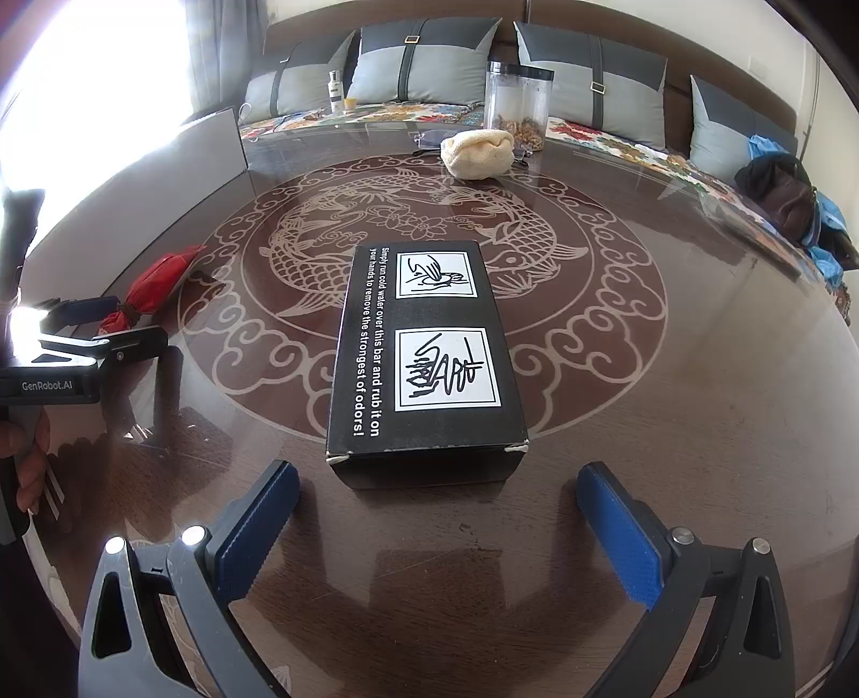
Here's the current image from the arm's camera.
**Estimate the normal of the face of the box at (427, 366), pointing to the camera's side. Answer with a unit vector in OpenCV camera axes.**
(-0.01, -0.64, -0.77)

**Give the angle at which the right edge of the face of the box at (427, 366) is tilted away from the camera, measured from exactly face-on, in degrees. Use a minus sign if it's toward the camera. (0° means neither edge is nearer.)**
-2

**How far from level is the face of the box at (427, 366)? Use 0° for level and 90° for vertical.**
0 degrees.

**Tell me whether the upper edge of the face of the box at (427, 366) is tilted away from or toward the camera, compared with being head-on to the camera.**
Away.

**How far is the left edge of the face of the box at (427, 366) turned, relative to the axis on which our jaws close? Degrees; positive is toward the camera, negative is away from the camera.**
0

